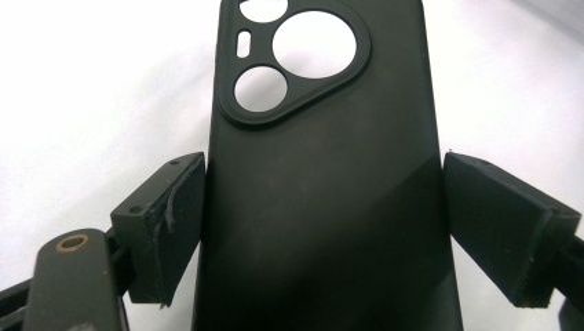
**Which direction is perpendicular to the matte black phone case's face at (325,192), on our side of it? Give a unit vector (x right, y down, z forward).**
(-0.06, -0.23, -0.97)

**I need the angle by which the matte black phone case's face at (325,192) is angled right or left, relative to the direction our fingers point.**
4° left

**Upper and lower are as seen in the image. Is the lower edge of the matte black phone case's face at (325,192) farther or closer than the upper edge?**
closer

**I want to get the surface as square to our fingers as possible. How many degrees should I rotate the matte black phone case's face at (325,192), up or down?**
turn it 31° down

